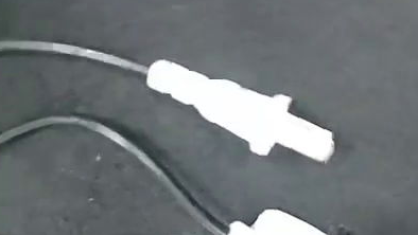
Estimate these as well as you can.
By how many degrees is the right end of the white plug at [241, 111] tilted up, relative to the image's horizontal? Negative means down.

-24

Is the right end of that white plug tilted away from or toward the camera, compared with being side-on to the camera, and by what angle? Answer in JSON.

{"direction": "away", "degrees": 3}

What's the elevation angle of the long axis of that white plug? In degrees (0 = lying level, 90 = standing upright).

3°

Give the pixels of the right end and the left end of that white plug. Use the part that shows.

[332, 152] and [149, 69]

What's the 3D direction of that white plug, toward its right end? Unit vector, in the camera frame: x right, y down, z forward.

x=0.91, y=0.40, z=0.00

